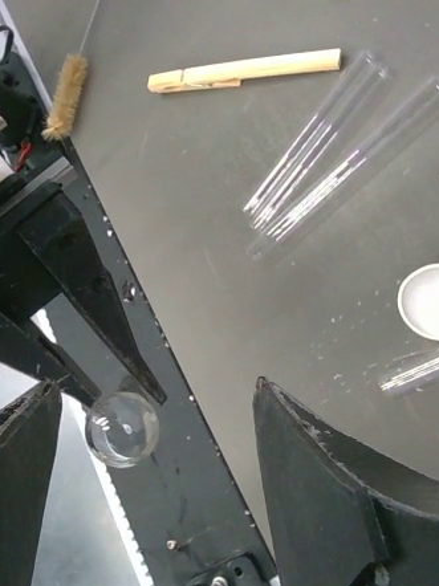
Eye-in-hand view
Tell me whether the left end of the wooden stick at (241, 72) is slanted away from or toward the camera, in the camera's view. away
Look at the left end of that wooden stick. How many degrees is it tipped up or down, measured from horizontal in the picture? 8° down
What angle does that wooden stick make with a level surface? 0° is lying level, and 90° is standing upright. 2°
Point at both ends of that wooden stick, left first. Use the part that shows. (147, 86) and (340, 57)
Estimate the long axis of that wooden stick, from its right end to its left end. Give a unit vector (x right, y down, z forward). x=-0.88, y=-0.10, z=0.47
